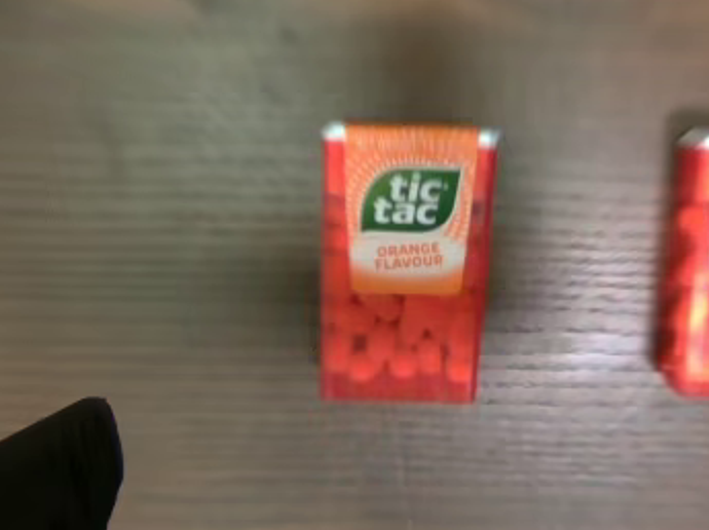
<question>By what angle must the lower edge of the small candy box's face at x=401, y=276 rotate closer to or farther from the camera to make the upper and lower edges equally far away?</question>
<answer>Turn it closer to the camera by 21 degrees</answer>
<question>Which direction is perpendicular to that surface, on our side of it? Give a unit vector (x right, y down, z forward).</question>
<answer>(-0.07, 0.34, -0.94)</answer>
